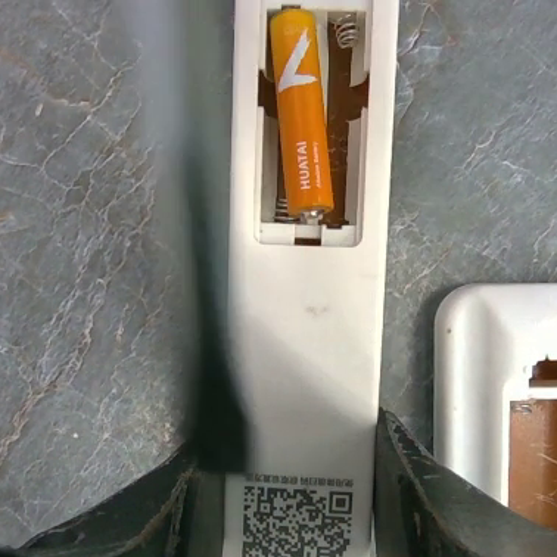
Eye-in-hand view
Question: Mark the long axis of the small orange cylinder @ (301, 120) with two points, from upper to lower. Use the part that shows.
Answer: (290, 9) and (311, 218)

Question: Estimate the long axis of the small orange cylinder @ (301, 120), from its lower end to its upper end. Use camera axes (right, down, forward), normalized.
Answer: x=-0.10, y=-0.99, z=0.11

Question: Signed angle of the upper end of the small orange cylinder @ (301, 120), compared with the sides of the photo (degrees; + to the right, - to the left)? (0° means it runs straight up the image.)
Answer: -6

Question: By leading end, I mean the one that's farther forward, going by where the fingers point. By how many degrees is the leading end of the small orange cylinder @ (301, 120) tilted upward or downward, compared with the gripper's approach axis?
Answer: 42° upward

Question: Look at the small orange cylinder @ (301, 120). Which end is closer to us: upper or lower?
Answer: The lower end

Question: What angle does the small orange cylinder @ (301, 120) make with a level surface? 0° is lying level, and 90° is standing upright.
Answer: 4°

